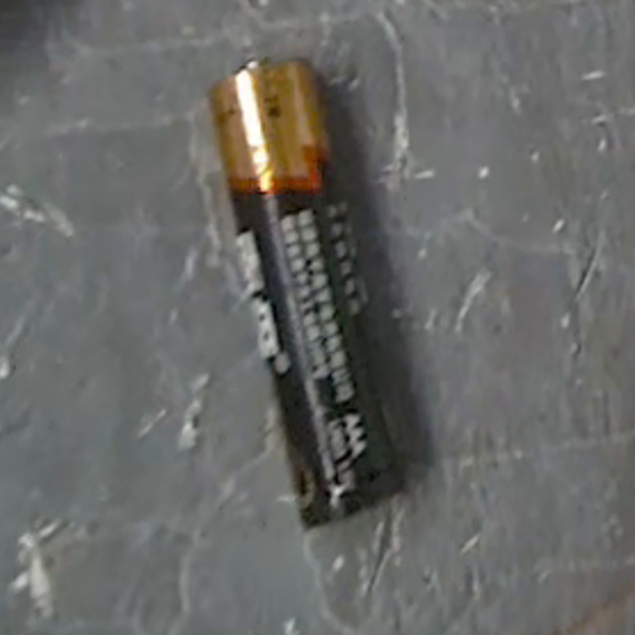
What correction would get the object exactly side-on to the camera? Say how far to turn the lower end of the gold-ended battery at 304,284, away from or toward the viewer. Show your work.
Ends: lower 354,513; upper 256,64
Axis, upper to lower (right, down, forward): x=0.27, y=0.96, z=-0.06
Result: Turn it 5 degrees away from the viewer.
